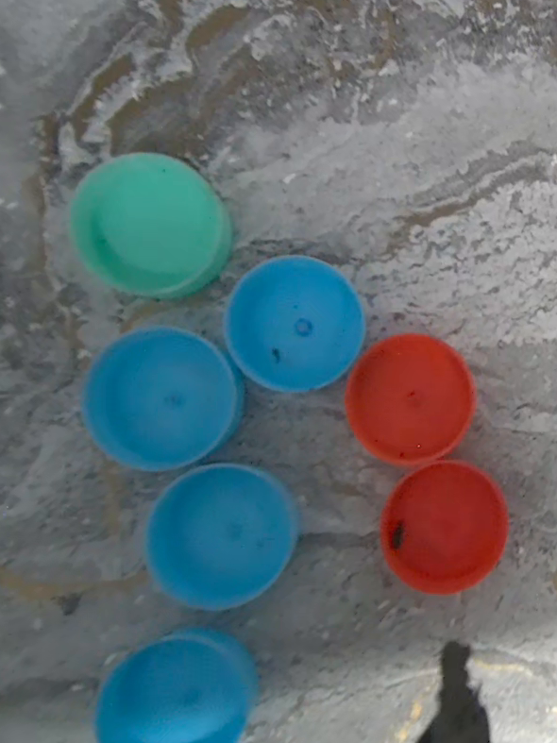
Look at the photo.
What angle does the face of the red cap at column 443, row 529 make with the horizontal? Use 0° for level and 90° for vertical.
5 degrees.
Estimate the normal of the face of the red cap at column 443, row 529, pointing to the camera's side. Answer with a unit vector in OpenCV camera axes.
x=-0.34, y=-0.06, z=-0.94
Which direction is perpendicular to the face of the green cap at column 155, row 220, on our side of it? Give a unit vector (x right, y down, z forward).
x=-0.22, y=0.01, z=-0.98
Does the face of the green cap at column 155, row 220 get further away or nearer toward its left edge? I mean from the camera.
Further away.
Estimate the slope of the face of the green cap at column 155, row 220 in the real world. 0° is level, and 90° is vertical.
5 degrees.
